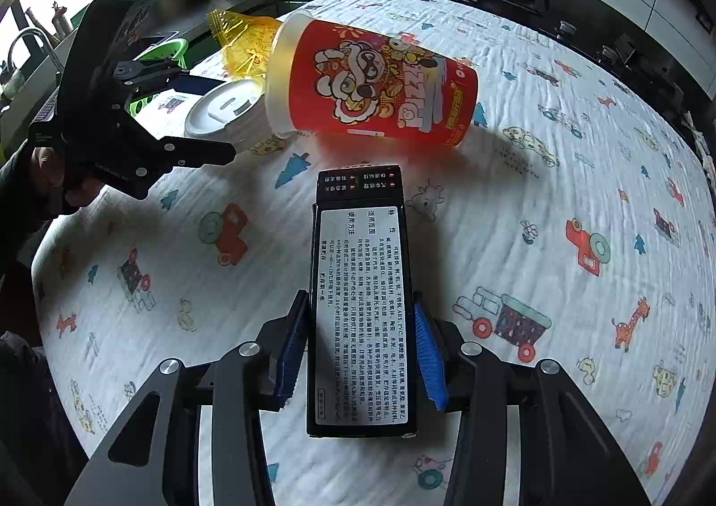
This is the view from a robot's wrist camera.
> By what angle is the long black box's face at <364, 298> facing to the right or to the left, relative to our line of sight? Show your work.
Normal (right, down, forward): [-0.07, -0.39, -0.92]
Result: 3° left.
